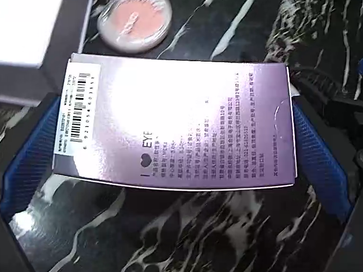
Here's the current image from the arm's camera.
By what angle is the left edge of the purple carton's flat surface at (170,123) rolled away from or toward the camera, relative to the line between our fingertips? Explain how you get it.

Normal (right, down, forward): x=0.05, y=-0.15, z=-0.99
Line between the fingertips: x=1.00, y=-0.01, z=0.04
Result: Toward the camera by 1 degree

